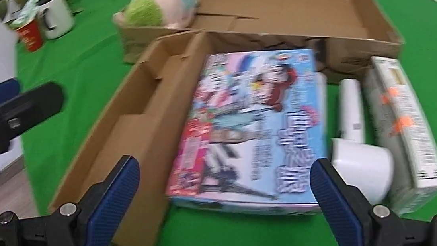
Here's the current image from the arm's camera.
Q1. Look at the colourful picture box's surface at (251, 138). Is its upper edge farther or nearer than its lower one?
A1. Farther.

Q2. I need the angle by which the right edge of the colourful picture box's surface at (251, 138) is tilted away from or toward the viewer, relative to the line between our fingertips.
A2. 12° toward.

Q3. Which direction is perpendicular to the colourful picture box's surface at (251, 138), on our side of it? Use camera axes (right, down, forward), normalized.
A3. (-0.22, -0.60, -0.77)

